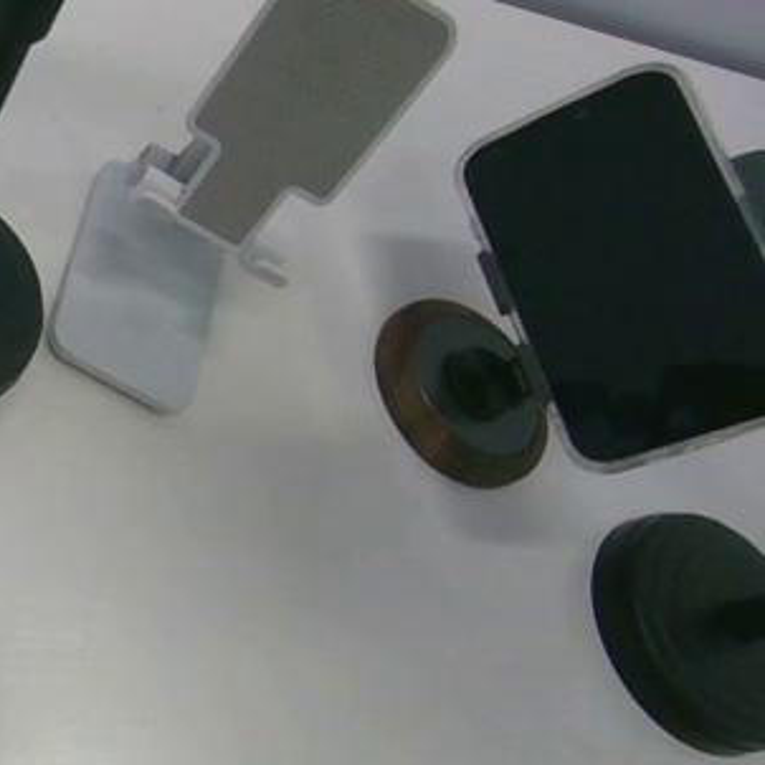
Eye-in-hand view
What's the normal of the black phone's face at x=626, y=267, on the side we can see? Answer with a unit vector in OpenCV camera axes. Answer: x=-0.20, y=-0.27, z=-0.94
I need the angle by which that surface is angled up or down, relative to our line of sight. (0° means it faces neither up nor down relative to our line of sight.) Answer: Up by 19°.
